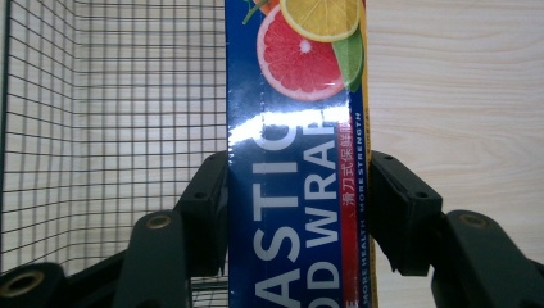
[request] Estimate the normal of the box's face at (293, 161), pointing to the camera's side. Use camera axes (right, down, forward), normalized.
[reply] (-0.03, -0.10, -0.99)
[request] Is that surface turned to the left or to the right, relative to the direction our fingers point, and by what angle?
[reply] Left by 2°.
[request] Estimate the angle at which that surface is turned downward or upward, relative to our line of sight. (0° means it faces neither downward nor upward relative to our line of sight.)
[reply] Up by 4°.
